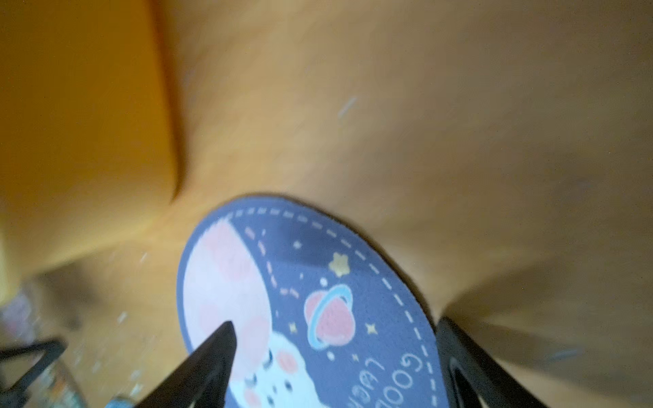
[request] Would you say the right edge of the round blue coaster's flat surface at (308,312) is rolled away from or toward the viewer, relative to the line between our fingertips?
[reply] toward
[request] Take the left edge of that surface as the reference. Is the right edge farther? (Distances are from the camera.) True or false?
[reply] false
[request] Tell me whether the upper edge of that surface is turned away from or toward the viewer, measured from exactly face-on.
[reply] toward
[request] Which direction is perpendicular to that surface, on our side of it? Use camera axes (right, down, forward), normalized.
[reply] x=-0.39, y=0.22, z=-0.90
